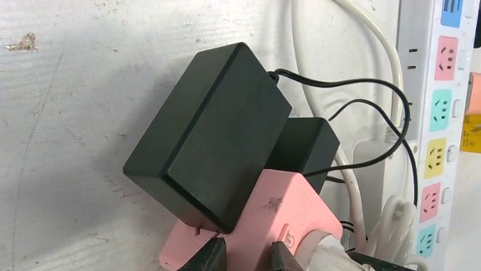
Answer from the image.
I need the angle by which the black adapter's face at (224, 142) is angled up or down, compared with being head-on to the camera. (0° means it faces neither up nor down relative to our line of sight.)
Up by 4 degrees.
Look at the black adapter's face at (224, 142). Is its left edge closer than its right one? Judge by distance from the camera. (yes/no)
Yes.
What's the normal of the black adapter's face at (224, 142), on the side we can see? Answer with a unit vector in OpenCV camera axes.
x=0.67, y=-0.06, z=-0.74
